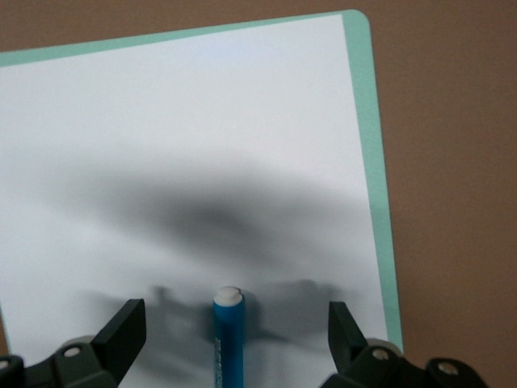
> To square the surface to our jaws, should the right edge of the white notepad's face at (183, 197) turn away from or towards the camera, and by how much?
Turn it 2° towards the camera
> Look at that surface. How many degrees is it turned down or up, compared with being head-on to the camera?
5° down
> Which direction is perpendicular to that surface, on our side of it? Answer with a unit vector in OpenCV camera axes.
x=0.03, y=0.07, z=-1.00
